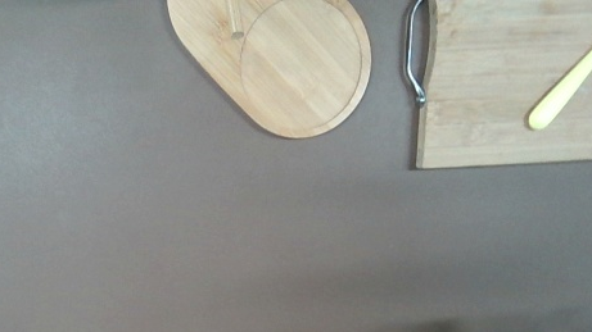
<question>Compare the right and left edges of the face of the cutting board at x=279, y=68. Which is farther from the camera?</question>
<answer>right</answer>
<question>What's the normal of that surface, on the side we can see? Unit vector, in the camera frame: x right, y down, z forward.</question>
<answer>[0.19, 0.05, -0.98]</answer>
